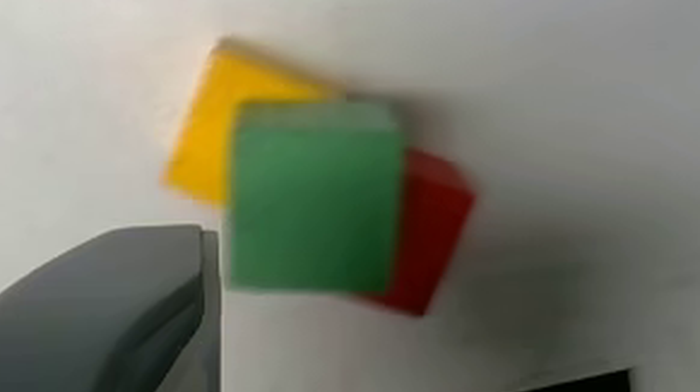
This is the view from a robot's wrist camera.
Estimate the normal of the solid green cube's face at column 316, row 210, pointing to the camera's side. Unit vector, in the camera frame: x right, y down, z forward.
x=0.07, y=0.23, z=-0.97
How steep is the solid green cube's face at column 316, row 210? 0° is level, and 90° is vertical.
3 degrees
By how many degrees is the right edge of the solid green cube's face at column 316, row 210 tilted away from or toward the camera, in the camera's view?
2 degrees away from the camera
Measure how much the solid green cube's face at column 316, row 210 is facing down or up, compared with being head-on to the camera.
14 degrees down
